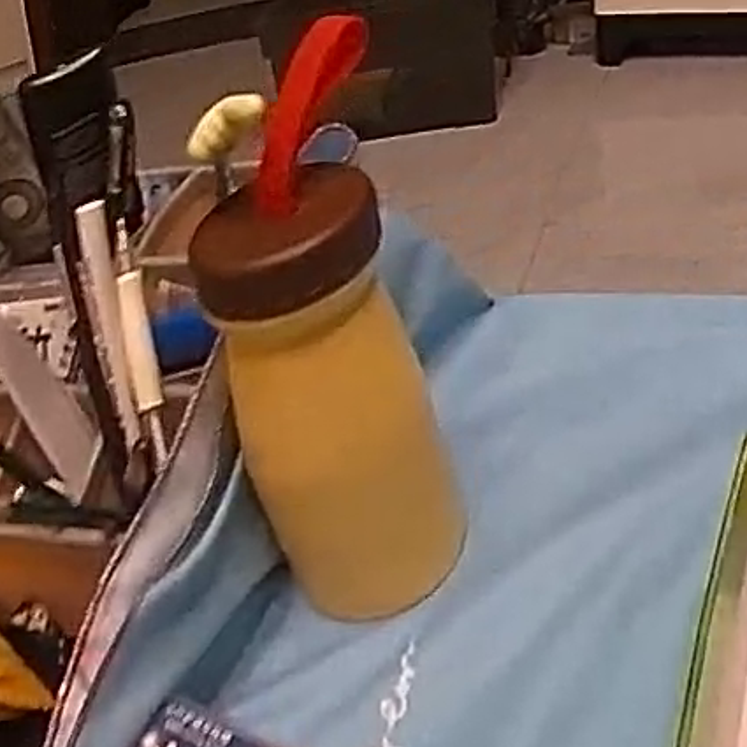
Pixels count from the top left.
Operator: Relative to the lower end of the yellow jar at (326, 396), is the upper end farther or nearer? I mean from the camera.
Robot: Nearer.
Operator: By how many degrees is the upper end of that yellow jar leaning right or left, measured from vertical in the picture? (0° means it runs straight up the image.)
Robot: 18° left.
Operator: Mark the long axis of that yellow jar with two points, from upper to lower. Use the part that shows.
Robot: (267, 180) and (406, 607)
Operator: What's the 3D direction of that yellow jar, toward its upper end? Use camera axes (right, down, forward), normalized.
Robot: (-0.28, -0.81, -0.52)
